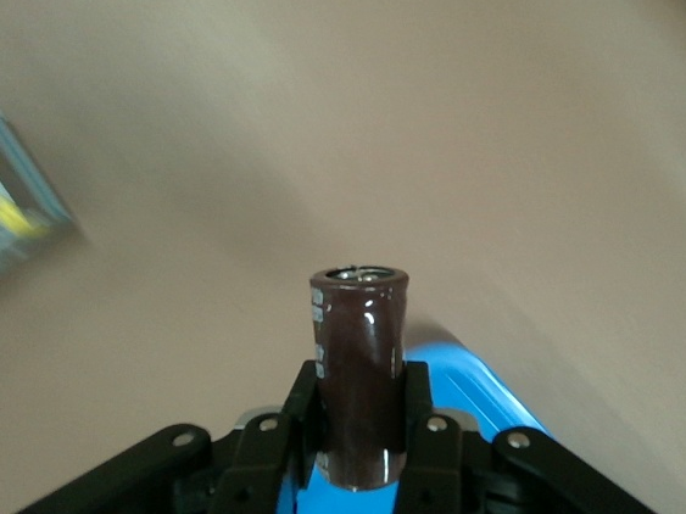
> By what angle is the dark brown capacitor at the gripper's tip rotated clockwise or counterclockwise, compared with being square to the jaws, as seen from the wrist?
0 degrees.
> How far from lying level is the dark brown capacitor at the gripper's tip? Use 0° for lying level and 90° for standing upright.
8 degrees.
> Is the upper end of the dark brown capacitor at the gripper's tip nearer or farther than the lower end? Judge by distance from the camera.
Nearer.
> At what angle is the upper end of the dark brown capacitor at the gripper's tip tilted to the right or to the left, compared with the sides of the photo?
1 degree to the left.
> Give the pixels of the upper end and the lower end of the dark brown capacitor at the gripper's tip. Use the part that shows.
[360, 265] and [365, 490]
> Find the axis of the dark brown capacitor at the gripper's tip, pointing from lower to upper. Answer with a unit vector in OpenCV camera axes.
[-0.03, -0.98, -0.18]
